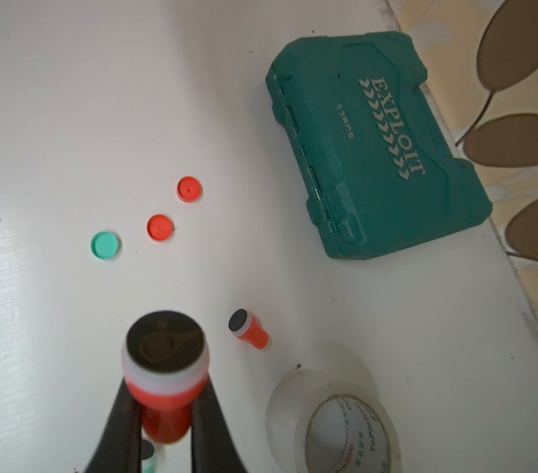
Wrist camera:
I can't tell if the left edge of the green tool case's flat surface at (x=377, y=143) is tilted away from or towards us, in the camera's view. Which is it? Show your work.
Normal (right, down, forward): x=0.50, y=-0.22, z=-0.84
Result: towards
